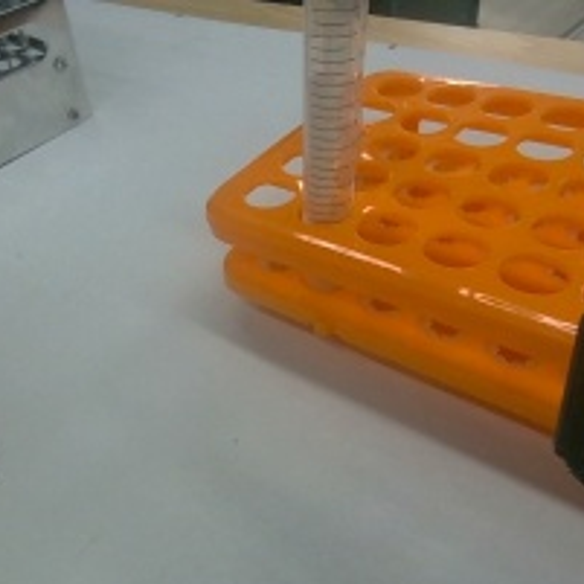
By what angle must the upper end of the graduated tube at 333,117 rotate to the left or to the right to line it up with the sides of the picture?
turn it 3° left

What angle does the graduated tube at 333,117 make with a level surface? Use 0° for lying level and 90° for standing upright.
86°

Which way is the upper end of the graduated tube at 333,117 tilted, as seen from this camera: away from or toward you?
toward

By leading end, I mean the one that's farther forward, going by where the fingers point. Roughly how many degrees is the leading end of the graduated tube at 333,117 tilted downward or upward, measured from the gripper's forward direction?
62° down

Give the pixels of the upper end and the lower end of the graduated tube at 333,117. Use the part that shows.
339,0 and 326,222

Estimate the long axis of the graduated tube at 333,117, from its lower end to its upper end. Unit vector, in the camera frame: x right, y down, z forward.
x=0.01, y=-0.75, z=-0.66

